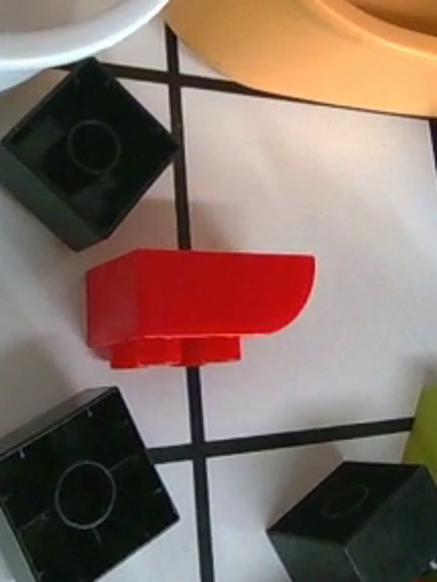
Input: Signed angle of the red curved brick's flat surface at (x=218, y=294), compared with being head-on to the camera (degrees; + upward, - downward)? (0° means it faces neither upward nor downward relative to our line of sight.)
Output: 8
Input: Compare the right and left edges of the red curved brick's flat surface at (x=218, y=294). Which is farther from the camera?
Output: right
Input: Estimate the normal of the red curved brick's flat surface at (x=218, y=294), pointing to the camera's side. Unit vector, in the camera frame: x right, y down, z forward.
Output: [0.47, -0.12, -0.87]
